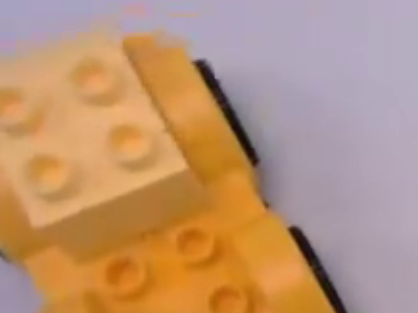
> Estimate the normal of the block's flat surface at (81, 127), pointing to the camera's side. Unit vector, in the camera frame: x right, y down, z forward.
[-0.22, -0.43, -0.87]
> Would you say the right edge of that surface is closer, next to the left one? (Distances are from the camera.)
Yes
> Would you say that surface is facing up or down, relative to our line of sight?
Up
